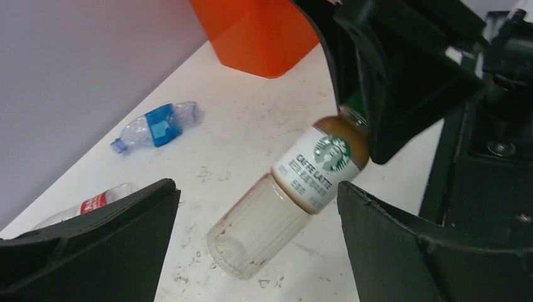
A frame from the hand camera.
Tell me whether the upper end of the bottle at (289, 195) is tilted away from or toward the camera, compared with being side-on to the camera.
Toward

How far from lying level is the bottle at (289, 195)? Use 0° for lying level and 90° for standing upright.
24°

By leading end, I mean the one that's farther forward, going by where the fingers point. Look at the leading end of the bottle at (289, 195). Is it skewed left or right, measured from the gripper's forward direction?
Right

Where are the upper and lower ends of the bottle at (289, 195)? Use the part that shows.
(358, 125) and (219, 266)

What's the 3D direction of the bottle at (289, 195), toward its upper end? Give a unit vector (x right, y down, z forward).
(0.67, -0.72, -0.16)

